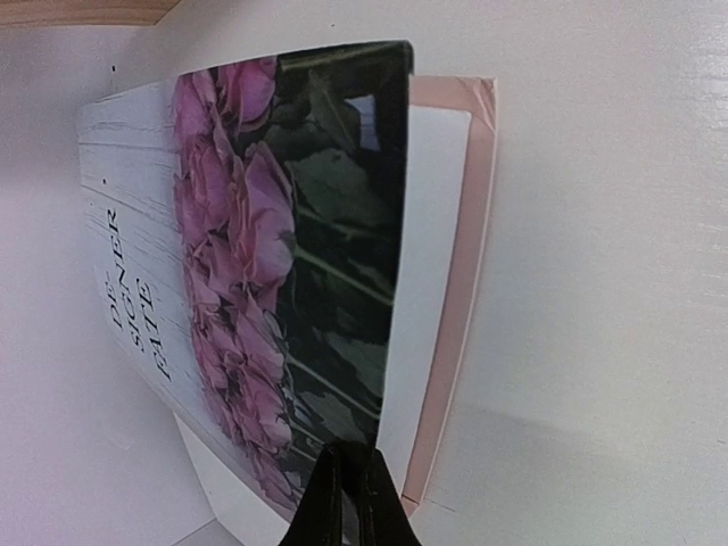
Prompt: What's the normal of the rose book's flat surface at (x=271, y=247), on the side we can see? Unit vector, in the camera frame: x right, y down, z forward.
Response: (-0.61, 0.27, -0.75)

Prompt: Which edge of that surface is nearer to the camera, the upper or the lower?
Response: the upper edge

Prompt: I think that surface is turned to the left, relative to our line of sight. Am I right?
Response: yes

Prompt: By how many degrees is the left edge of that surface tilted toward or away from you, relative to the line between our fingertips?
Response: 39° away from me

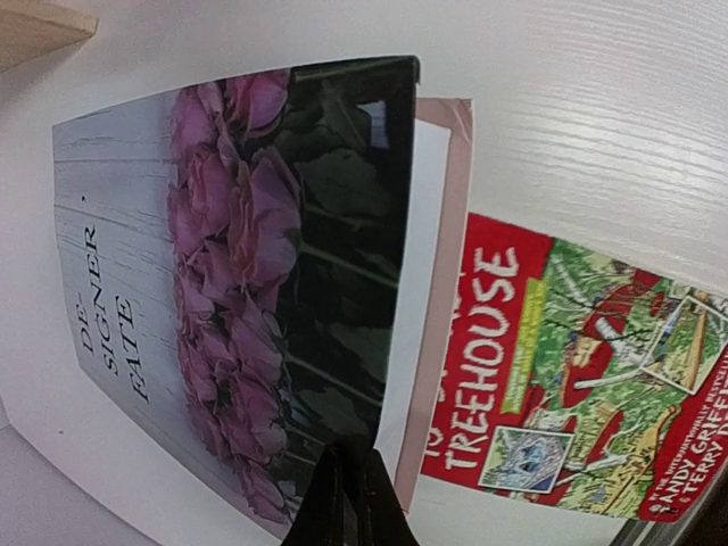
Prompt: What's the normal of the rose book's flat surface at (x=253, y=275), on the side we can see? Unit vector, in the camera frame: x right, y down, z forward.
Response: (-0.52, 0.23, -0.82)

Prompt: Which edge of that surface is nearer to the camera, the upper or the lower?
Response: the upper edge

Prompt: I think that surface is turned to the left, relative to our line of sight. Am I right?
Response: yes

